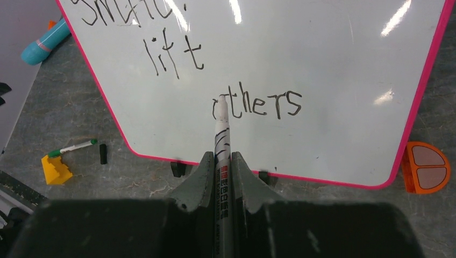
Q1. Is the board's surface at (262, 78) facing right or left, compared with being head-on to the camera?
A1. left

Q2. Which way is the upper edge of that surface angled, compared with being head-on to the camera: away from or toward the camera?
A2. toward the camera

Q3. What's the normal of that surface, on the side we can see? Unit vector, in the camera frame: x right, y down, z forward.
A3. [-0.35, 0.56, -0.75]

